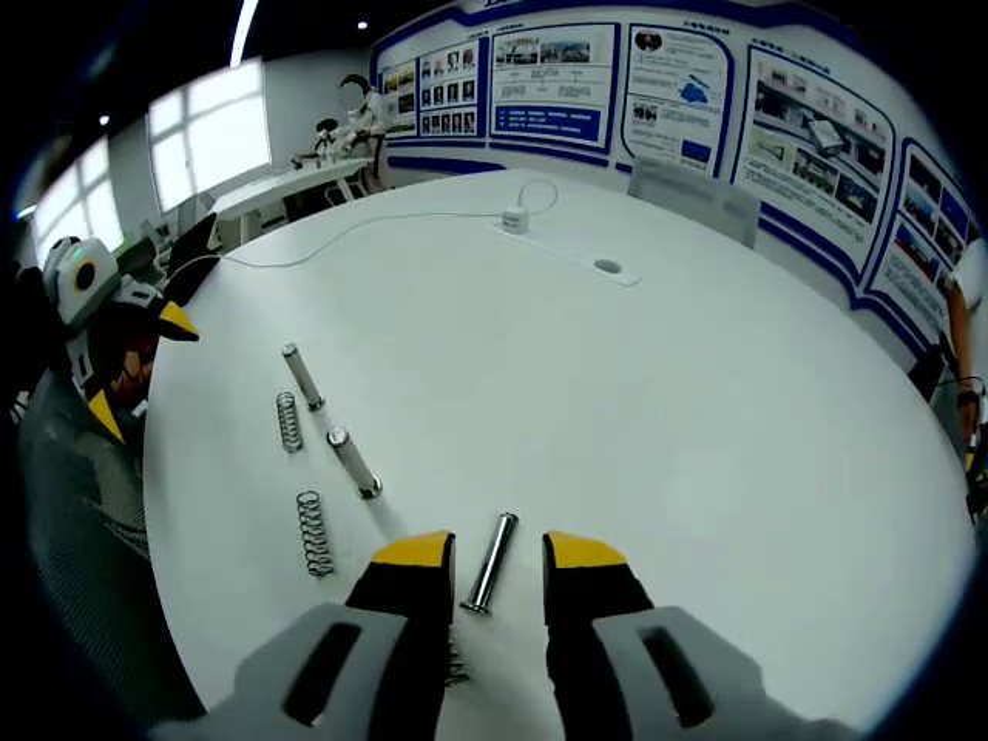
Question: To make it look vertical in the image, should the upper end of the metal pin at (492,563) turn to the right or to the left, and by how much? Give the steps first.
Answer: Ends: upper (510,513); lower (474,611)
Result: Turn it left by 20°

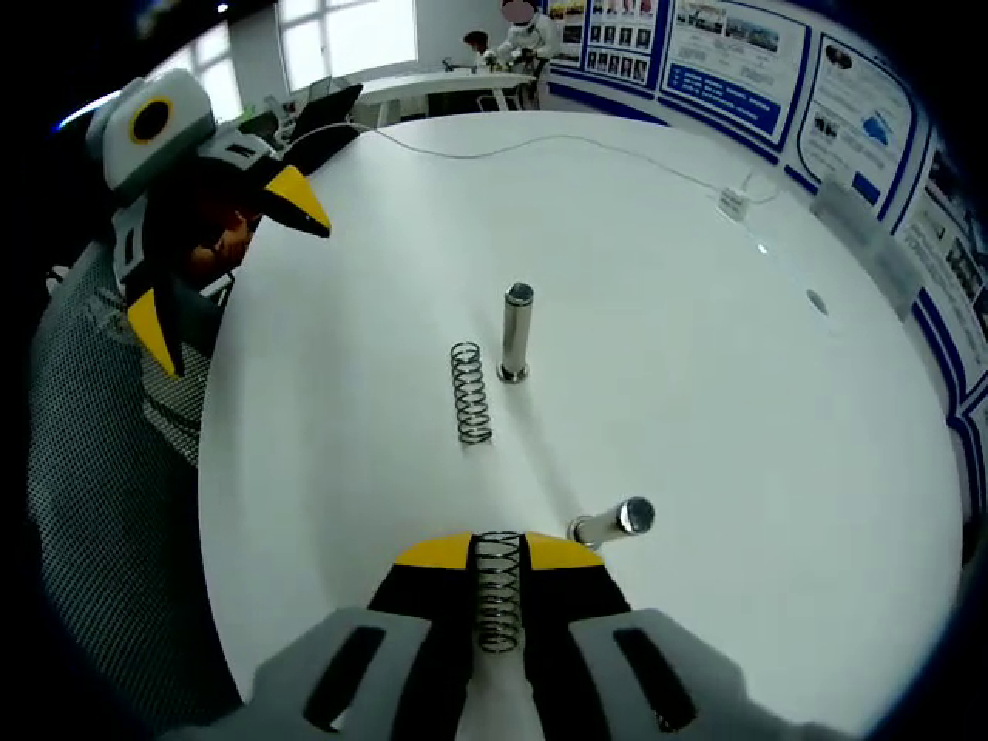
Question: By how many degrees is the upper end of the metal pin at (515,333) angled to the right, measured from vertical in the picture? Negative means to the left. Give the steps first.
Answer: Ends: upper (519,282); lower (511,383)
Result: 4

